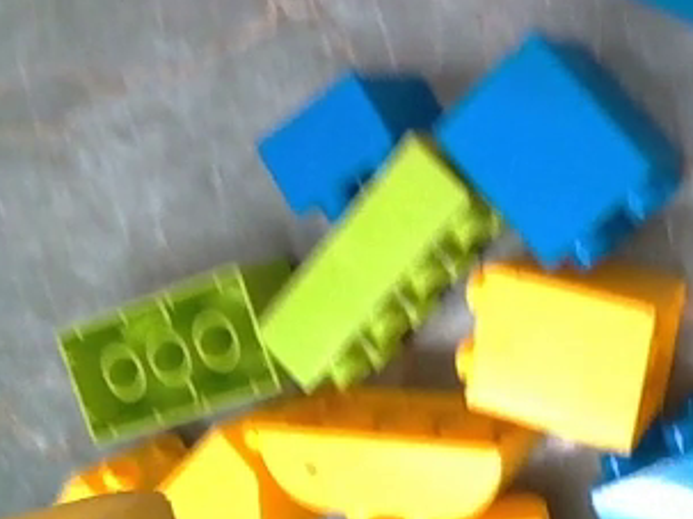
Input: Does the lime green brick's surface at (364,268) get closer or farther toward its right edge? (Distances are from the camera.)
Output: Closer.
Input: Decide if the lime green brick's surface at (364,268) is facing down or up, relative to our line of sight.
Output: Down.
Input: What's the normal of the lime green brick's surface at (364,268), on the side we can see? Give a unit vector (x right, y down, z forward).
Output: (-0.54, 0.17, -0.83)
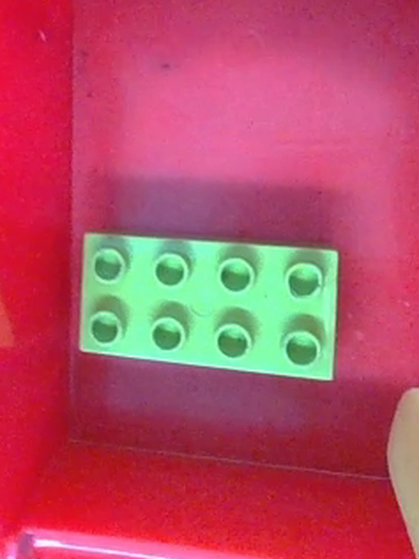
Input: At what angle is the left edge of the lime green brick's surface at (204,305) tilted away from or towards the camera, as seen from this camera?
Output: 7° away.
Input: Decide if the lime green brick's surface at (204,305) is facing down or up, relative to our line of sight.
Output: Down.
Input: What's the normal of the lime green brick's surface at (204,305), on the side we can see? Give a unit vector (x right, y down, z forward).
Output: (-0.11, 0.14, -0.98)
